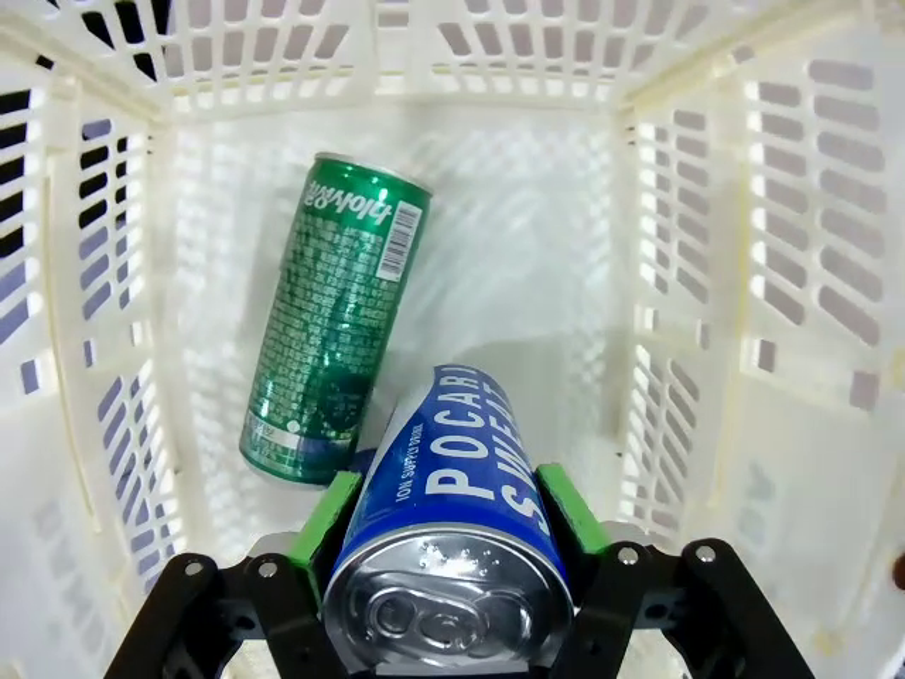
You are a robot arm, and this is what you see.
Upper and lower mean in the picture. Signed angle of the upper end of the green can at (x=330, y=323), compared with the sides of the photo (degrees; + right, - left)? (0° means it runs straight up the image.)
16
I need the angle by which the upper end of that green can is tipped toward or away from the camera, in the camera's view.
toward by 12°
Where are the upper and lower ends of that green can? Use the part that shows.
(x=379, y=167) and (x=290, y=480)
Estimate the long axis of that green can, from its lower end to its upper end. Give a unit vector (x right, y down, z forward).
[0.31, -0.94, -0.15]
